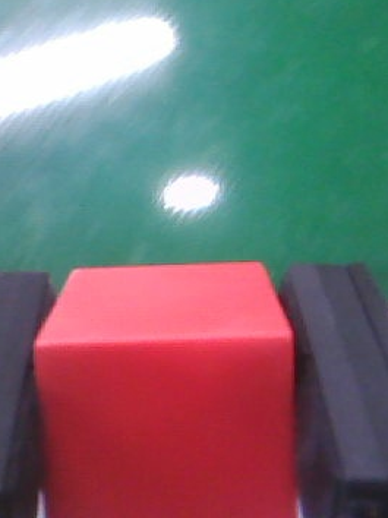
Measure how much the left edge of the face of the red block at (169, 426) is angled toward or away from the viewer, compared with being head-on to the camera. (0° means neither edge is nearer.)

4 degrees toward the viewer

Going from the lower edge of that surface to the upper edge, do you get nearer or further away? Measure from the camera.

nearer

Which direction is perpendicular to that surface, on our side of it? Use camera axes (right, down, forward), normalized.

[0.10, 0.35, -0.93]

